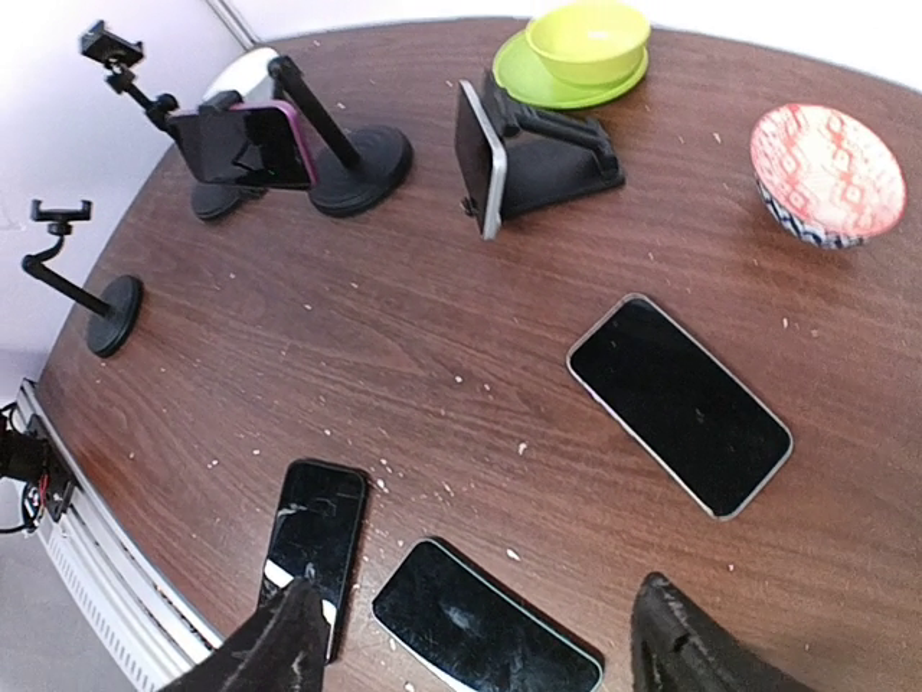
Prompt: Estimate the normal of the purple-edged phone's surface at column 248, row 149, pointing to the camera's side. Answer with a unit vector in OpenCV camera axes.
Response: (-0.40, 0.76, -0.52)

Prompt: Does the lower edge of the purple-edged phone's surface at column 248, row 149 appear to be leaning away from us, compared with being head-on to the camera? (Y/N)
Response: Y

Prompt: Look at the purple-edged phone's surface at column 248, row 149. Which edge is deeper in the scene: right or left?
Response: The left edge

